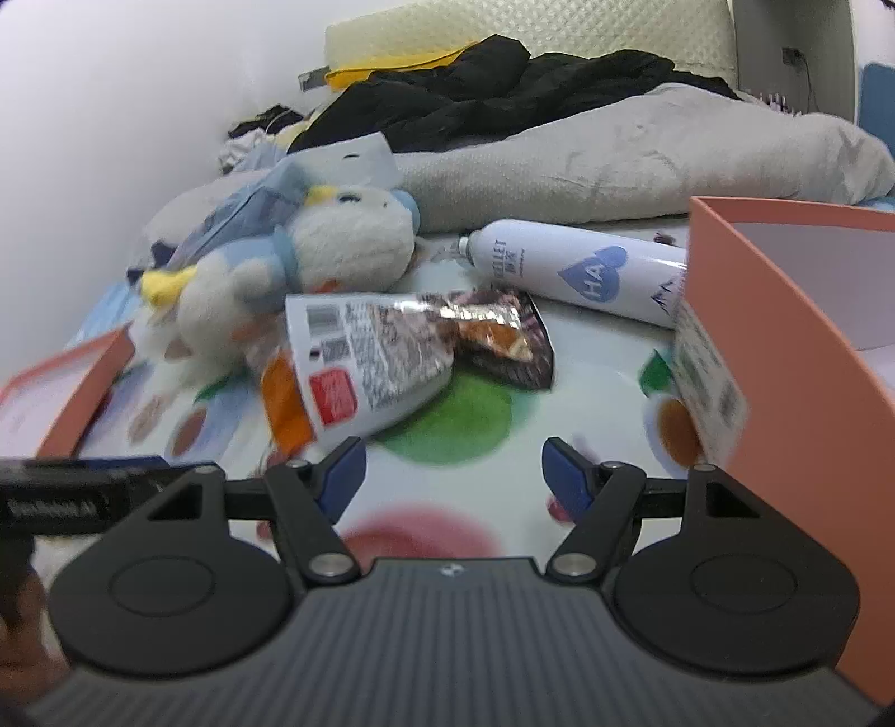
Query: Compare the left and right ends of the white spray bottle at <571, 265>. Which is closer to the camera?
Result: the right end
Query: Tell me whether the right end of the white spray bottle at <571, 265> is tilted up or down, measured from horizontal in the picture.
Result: down
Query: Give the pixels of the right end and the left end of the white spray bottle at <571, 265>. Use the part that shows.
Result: <681, 294> and <459, 241>
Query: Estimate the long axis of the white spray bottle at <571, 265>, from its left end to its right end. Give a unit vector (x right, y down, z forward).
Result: x=0.78, y=0.32, z=-0.54
